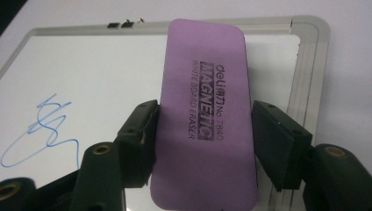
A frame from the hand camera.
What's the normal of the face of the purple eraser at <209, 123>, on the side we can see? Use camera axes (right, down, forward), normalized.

x=0.05, y=-0.33, z=-0.94

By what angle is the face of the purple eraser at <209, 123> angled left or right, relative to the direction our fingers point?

3 degrees right

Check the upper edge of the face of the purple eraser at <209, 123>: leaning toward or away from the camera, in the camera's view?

Away from the camera

